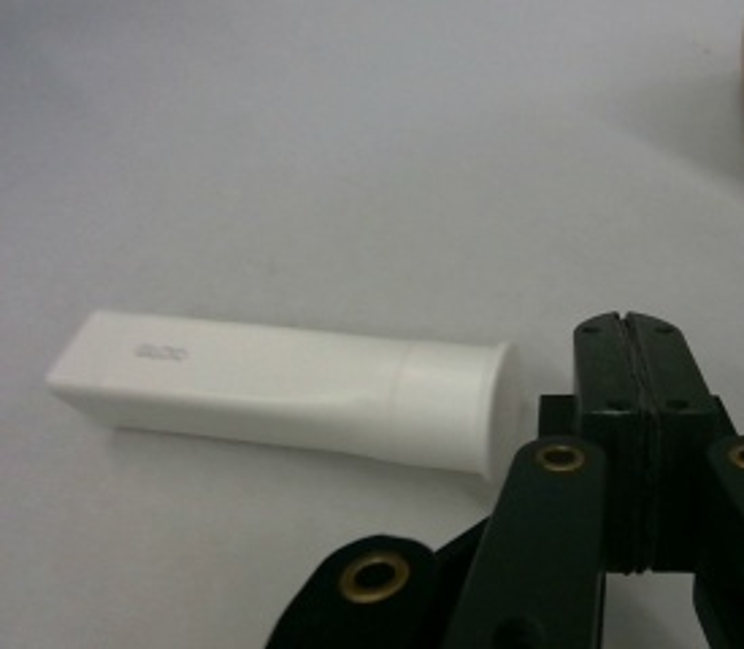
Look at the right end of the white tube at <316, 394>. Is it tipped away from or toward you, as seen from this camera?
toward
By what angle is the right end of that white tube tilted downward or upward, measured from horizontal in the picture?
down by 8 deg
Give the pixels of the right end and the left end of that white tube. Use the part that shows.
<518, 422> and <51, 358>
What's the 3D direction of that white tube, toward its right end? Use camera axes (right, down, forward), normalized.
x=0.89, y=0.11, z=-0.45
